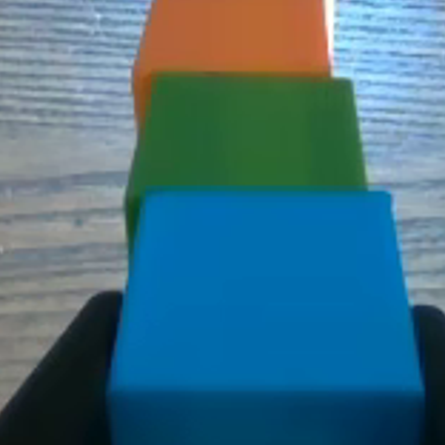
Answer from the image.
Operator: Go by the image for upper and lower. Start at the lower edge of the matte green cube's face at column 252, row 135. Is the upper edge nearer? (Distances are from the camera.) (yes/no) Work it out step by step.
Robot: Normal (right, down, forward): (-0.04, -0.71, -0.70)
Result: no
